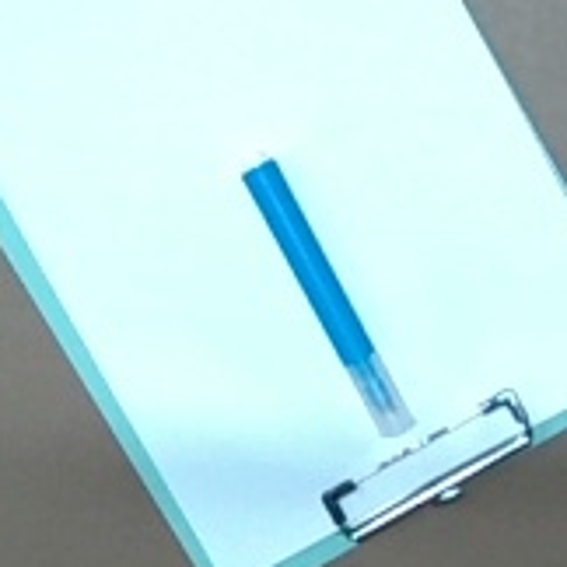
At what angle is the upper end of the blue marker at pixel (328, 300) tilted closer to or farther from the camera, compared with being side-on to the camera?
closer by 7 degrees

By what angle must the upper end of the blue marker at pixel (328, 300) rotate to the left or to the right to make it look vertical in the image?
turn it right by 29 degrees

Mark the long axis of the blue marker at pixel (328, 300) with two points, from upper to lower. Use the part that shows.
(255, 166) and (401, 433)

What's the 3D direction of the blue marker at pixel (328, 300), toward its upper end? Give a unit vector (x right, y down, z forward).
x=-0.48, y=-0.87, z=-0.09

